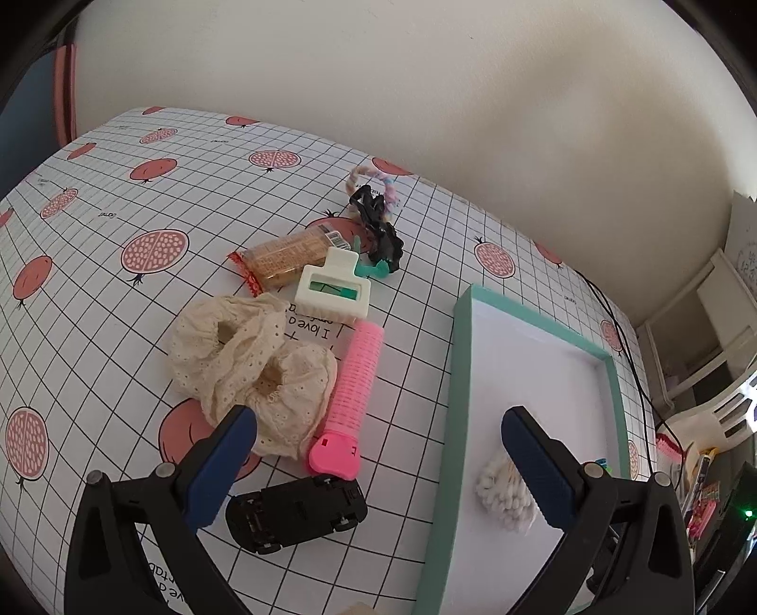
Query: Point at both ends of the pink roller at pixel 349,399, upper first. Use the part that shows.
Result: 370,322 and 329,476
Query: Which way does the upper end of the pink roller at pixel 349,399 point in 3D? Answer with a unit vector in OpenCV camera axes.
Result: x=0.18, y=-0.71, z=0.68
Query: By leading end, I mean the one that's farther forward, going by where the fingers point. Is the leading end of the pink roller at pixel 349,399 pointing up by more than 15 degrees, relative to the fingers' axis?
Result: Yes
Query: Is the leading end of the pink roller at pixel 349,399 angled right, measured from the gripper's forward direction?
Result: Yes
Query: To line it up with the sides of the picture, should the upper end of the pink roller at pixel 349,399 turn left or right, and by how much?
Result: Turn it 15 degrees left
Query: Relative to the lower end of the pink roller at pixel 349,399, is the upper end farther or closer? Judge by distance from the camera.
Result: Farther
